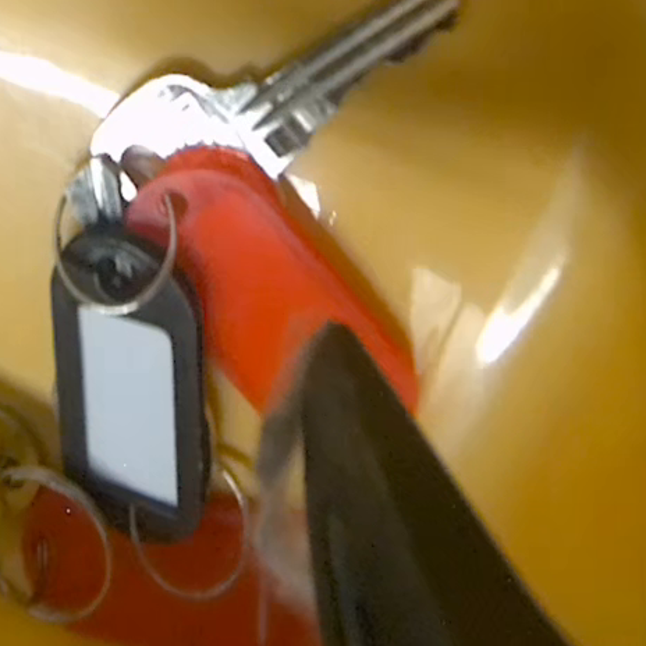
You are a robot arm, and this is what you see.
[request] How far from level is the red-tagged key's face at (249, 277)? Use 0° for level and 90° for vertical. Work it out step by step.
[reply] Normal (right, down, forward): x=0.00, y=0.64, z=-0.77
Up: x=-0.06, y=0.60, z=-0.79
Result: 4 degrees.
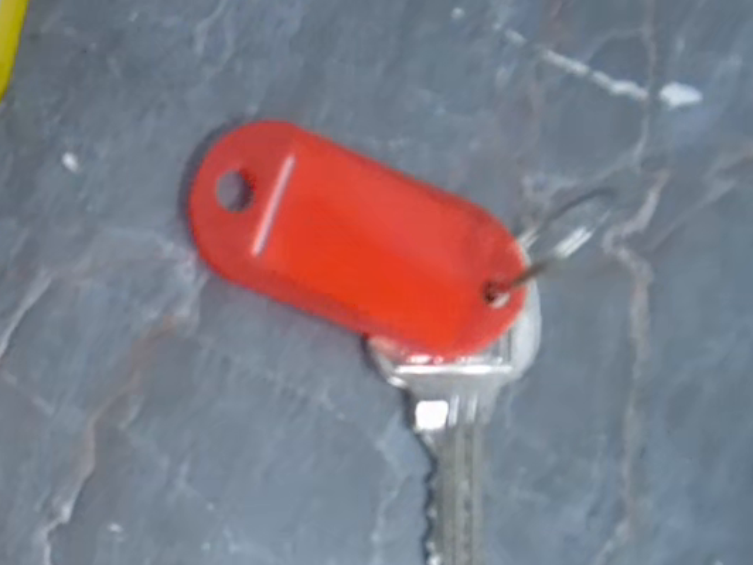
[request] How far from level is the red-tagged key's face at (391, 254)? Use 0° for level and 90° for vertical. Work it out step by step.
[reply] Normal (right, down, forward): x=0.53, y=-0.24, z=-0.82
Up: x=0.52, y=-0.26, z=-0.81
Result: 1 degree.
